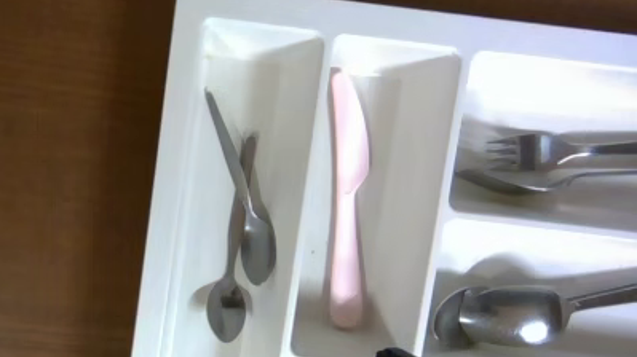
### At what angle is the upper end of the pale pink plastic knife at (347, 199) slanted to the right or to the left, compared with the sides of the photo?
To the right by 1 degree

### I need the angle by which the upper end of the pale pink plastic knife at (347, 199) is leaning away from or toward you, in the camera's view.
Toward me by 4 degrees

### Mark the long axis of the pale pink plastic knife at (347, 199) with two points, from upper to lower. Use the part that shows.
(350, 71) and (344, 326)

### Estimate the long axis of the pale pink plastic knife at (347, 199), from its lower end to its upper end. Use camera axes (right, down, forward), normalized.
(0.01, -1.00, -0.04)

